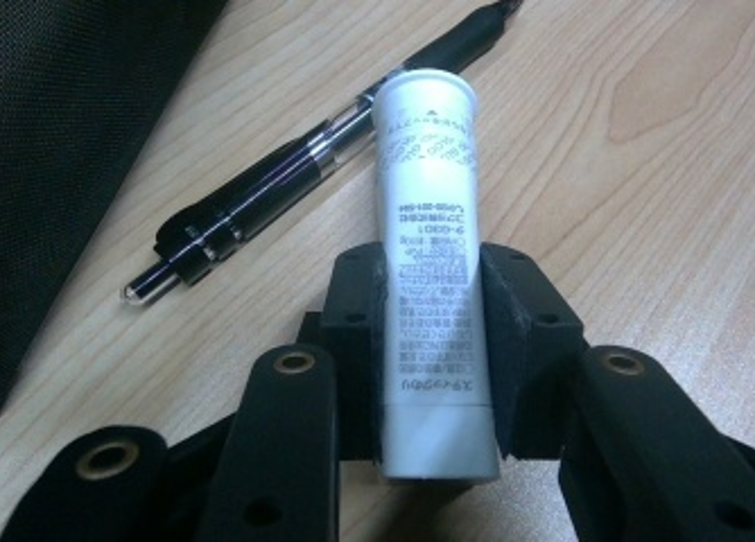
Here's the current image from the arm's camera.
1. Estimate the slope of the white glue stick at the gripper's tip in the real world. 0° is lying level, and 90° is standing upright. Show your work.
Ends: upper <425, 70>; lower <445, 479>
Axis, lower to upper (right, down, forward): x=-0.01, y=-0.94, z=0.33
Up: x=0.00, y=-0.48, z=-0.88
Result: 9°
